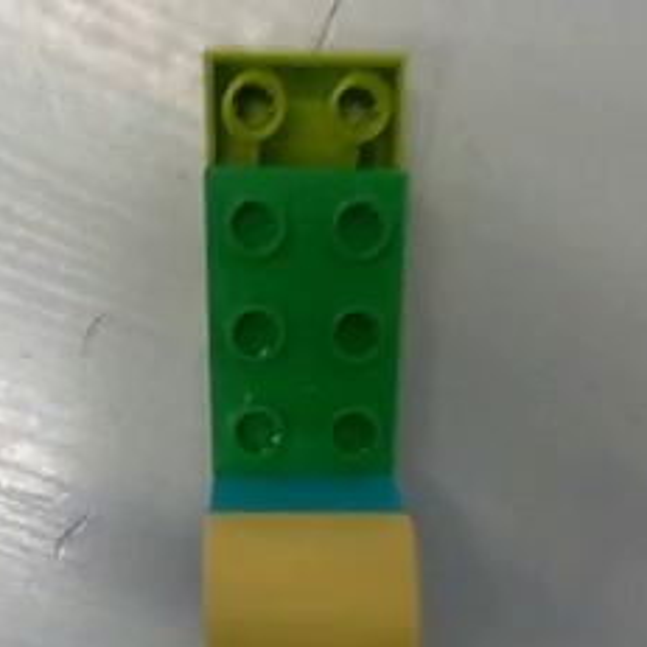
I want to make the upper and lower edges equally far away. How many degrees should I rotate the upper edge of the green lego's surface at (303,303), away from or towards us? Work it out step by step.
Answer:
Normal (right, down, forward): (0.06, 0.15, -0.99)
Result: Turn it 8 deg away from us.
